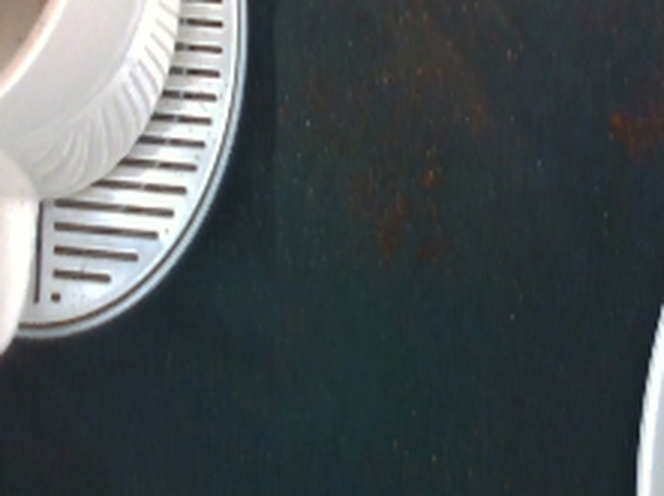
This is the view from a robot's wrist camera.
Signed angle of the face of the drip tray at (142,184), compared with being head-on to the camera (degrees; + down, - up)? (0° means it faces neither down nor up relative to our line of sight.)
-6
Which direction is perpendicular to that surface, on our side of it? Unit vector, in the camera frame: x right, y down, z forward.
(0.00, -0.05, -1.00)
